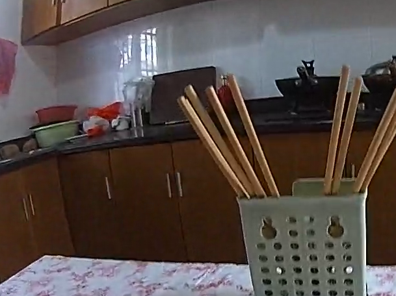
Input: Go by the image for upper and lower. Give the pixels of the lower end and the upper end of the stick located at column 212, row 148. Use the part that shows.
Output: column 245, row 199 and column 180, row 96
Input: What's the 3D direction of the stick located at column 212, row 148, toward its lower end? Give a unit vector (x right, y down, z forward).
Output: (0.55, 0.81, 0.22)
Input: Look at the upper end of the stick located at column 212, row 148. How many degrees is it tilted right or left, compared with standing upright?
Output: 27° left.
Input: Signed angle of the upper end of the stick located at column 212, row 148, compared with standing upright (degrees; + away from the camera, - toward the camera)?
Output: -9
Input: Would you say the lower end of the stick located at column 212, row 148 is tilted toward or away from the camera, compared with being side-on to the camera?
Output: Away.
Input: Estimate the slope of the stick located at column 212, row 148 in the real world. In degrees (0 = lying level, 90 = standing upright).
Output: 62°.
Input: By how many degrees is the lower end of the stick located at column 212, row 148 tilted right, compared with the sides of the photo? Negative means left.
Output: 32
